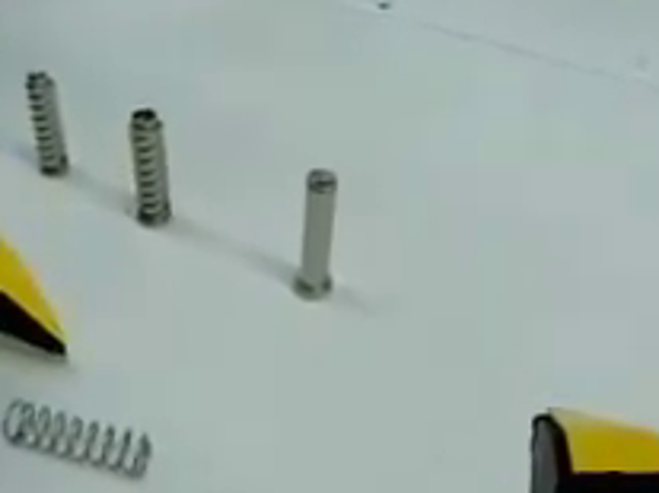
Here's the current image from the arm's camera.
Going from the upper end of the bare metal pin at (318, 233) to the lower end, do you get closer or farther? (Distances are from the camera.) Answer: Farther.
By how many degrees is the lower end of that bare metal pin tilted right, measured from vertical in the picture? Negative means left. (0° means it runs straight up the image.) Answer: -5
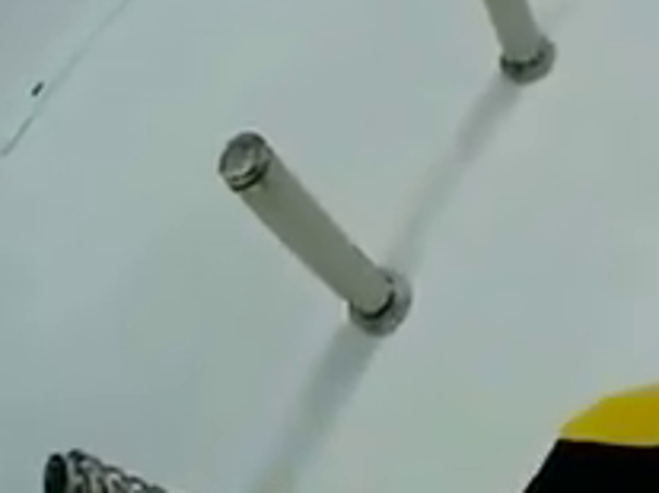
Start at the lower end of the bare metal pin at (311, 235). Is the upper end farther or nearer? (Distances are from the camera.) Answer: Nearer.
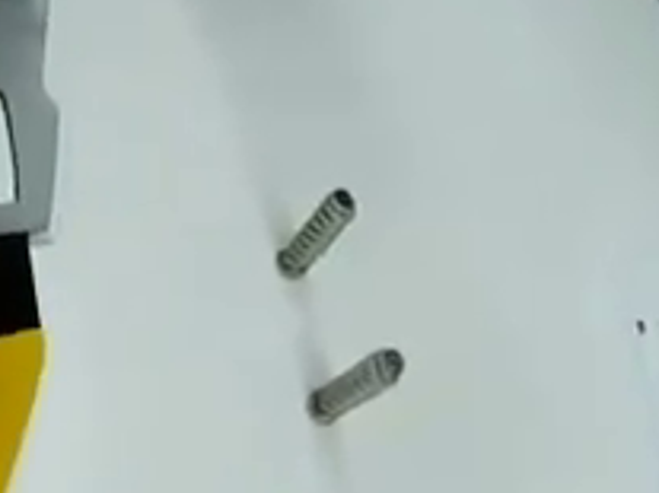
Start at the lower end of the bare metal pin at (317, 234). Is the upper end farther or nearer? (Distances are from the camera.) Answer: Nearer.
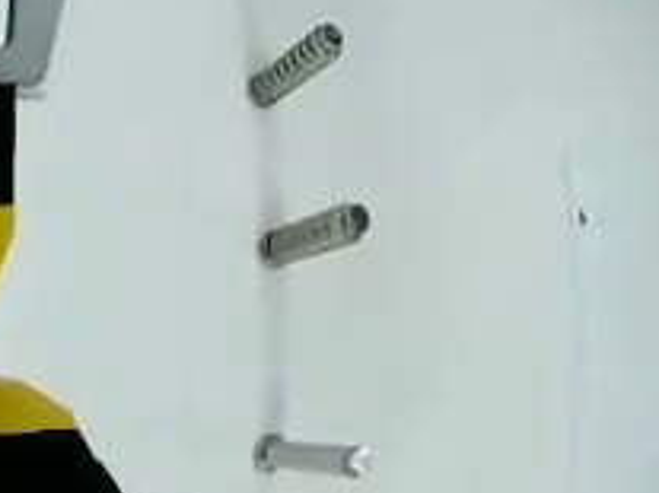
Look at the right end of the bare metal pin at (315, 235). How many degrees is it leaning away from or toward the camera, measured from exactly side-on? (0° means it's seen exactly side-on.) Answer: Toward the camera by 49 deg.
